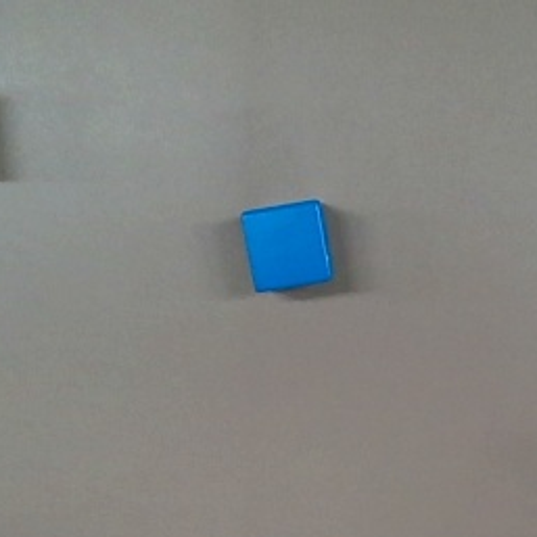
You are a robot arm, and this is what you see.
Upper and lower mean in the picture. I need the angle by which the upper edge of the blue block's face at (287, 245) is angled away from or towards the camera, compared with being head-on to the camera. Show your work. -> Normal (right, down, forward): (-0.15, 0.01, -0.99)
Result: 1° away from the camera
